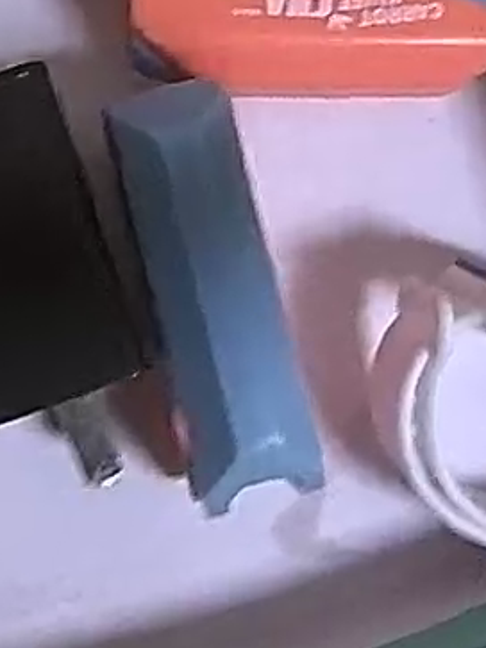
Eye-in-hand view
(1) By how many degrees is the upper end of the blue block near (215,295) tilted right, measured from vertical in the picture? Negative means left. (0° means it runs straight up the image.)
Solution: -14
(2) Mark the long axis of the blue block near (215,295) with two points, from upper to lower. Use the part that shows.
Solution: (162,85) and (268,504)
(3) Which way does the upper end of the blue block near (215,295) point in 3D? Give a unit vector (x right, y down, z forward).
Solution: [-0.25, -0.97, -0.02]
